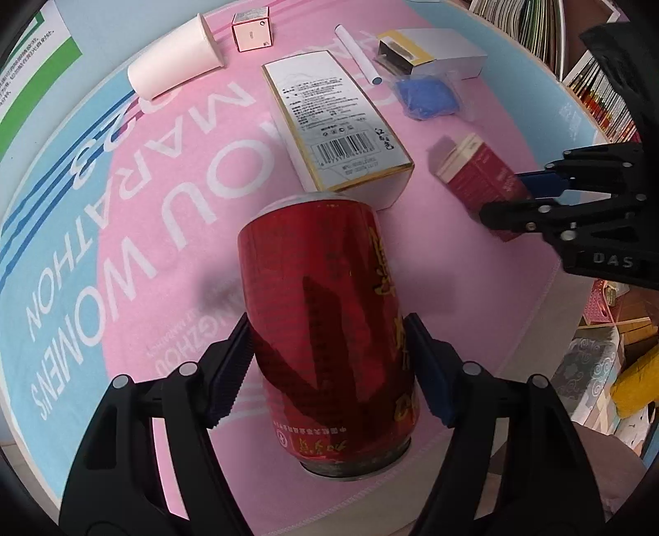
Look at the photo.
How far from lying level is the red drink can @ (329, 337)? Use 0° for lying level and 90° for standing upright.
0°.

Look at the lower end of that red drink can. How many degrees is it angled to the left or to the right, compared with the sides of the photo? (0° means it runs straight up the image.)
Right by 14°.

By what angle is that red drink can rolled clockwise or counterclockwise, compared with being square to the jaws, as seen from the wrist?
CCW by 16°.

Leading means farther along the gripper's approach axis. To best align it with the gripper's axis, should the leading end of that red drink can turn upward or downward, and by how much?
Turn it down by 62°.

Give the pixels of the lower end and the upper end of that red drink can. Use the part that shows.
(366, 475) and (296, 195)

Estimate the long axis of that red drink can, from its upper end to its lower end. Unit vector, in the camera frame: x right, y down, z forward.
[0.23, 0.96, -0.17]

